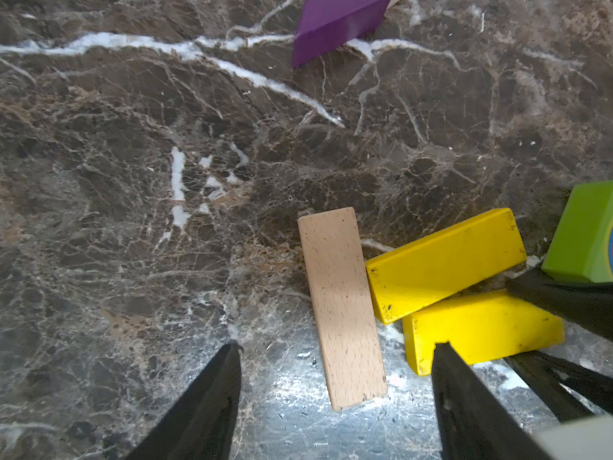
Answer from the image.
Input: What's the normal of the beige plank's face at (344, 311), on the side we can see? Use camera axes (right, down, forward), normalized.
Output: [0.08, 0.03, -1.00]
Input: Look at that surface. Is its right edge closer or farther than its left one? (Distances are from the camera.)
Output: Farther
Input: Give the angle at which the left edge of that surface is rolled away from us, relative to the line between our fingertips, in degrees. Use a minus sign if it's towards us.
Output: -10
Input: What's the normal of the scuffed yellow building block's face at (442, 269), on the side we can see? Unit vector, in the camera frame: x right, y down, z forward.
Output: [0.08, 0.02, -1.00]
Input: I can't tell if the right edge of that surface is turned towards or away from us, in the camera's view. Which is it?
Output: Away
